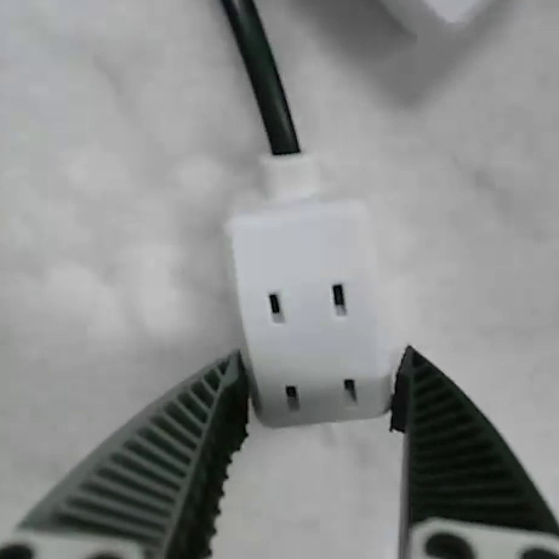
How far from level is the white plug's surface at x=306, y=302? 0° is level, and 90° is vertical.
14 deg
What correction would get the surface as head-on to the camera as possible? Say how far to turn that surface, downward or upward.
turn it 21 deg upward
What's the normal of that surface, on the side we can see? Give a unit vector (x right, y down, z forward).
x=-0.02, y=0.33, z=-0.94
